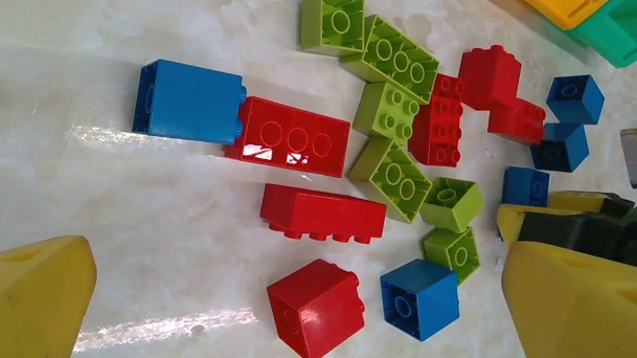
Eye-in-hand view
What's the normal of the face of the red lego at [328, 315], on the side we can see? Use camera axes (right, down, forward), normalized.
(0.59, 0.10, -0.80)
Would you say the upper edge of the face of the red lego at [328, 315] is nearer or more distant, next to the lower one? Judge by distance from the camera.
Nearer
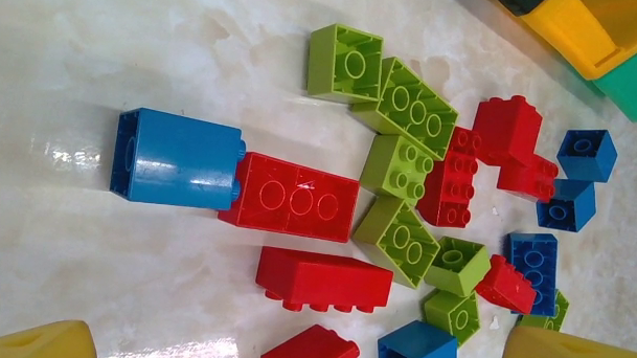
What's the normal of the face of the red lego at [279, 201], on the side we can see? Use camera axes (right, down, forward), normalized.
(0.61, 0.17, -0.77)
